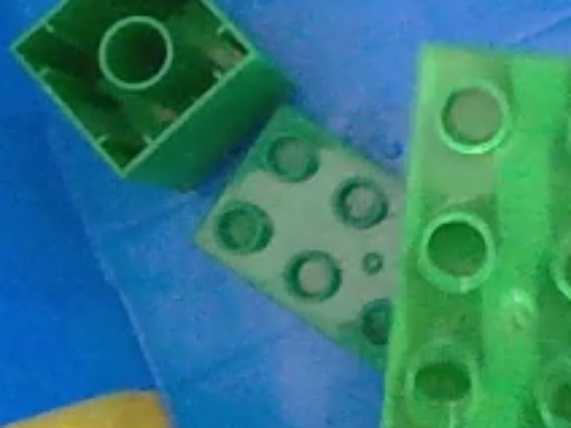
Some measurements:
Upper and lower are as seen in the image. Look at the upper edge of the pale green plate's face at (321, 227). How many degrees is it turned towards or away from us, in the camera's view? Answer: away by 1 degree
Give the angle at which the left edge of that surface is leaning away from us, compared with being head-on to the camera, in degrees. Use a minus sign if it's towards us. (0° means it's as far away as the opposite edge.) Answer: 12
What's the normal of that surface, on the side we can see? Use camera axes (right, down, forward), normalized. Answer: x=-0.24, y=-0.03, z=-0.97
